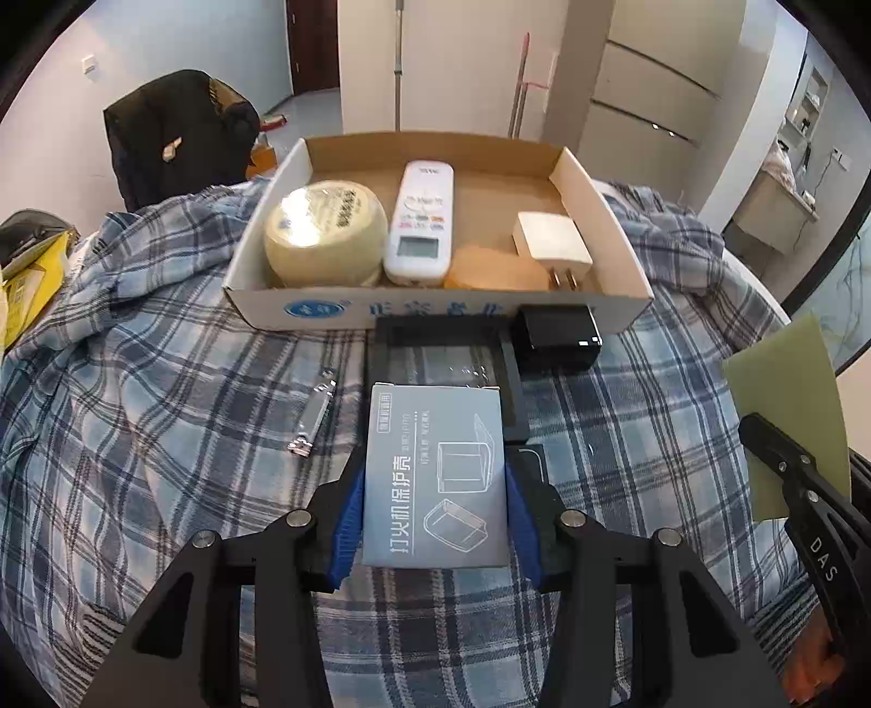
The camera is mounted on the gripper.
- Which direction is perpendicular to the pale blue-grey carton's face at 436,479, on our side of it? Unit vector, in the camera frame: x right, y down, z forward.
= [0.05, -0.48, -0.87]
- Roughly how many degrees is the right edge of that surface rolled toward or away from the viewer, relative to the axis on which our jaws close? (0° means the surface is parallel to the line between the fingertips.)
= 2° away from the viewer
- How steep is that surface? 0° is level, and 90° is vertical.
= 4°
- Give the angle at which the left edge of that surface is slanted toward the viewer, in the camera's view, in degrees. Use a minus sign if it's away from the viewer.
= 3
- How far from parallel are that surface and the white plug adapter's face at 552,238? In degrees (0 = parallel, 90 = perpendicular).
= 1°
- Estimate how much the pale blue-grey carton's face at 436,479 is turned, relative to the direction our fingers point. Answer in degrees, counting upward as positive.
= 42
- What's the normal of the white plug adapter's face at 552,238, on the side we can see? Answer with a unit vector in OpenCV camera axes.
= [0.04, -0.47, -0.88]
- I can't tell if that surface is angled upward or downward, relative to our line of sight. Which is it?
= upward
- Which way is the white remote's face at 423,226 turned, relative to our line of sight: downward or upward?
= upward
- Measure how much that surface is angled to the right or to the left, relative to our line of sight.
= 3° to the right
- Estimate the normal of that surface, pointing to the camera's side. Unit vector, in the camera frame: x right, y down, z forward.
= [0.06, -0.50, -0.86]
